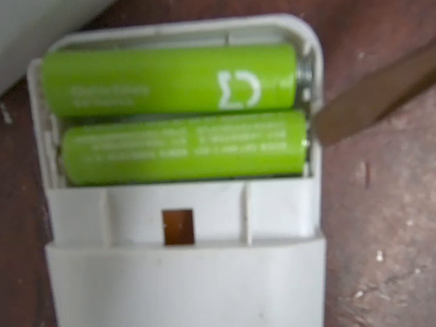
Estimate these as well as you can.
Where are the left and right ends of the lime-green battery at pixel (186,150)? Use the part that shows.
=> (62,160) and (307,140)
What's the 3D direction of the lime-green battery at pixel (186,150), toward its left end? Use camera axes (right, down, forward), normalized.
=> (-1.00, 0.07, 0.04)
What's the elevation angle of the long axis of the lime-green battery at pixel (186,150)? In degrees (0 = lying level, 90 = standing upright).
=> 3°
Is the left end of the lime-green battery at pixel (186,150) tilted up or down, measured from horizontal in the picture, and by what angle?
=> 5° down
